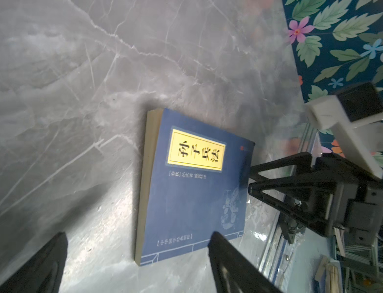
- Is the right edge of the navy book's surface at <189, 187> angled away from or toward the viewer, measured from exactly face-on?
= Away from the viewer
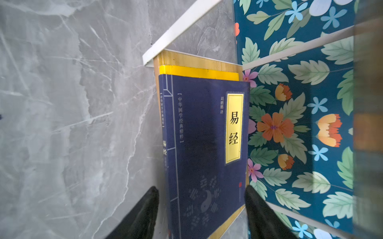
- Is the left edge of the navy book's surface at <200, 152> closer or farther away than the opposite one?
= Closer
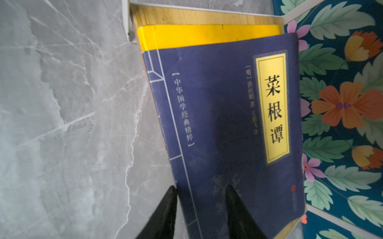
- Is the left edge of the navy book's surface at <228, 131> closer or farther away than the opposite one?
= Closer
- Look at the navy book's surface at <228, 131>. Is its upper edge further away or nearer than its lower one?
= Nearer
